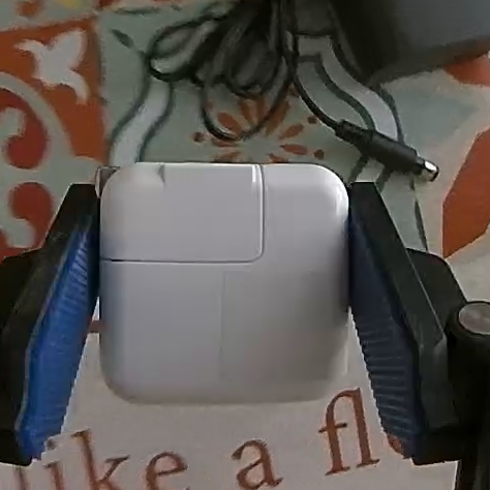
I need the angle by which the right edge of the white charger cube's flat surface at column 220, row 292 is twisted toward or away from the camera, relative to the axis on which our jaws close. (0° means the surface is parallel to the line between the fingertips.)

5 degrees away from the camera

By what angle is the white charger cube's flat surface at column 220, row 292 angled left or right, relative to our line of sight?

6 degrees right

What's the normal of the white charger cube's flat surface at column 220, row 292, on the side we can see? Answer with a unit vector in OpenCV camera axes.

[0.13, 0.06, -0.99]

